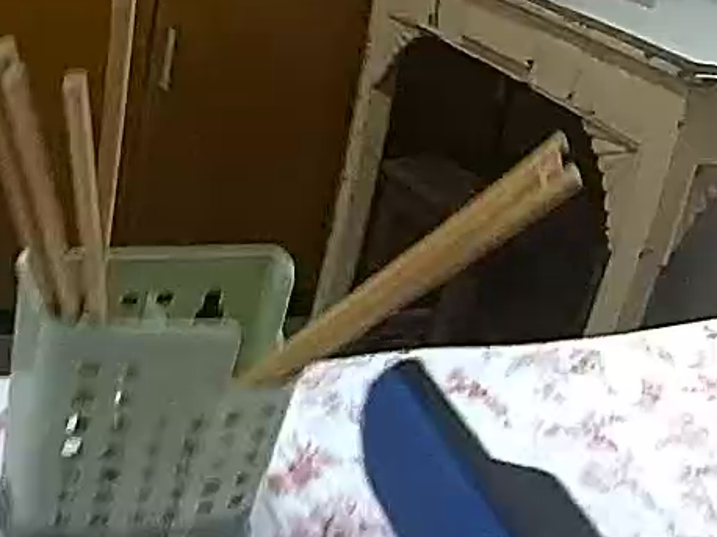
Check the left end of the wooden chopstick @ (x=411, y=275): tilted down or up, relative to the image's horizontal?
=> down
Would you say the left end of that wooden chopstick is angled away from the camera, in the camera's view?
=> yes
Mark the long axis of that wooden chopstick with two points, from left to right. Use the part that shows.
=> (x=242, y=387) and (x=574, y=156)
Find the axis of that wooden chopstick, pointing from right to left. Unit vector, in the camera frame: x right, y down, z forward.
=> (-0.78, 0.53, 0.32)
